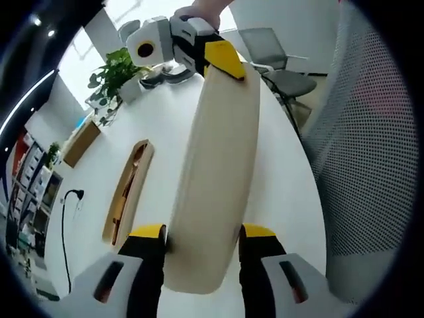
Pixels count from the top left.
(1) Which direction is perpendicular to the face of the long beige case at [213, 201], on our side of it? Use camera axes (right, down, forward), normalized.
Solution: (0.19, -0.20, -0.96)
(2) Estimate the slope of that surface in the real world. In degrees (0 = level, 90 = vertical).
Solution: 38 degrees
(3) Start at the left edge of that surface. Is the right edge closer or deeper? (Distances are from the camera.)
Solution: deeper
